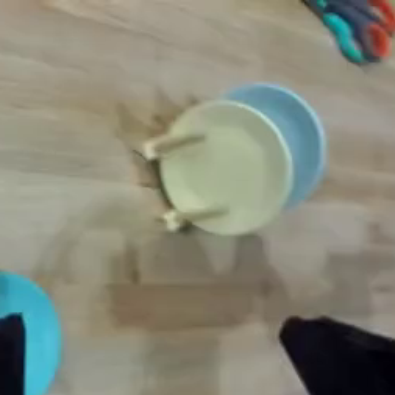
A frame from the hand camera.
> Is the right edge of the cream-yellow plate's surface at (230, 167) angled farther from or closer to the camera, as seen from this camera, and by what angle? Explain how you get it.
Normal (right, down, forward): [-0.51, 0.29, -0.81]
Result: Closer by 29°
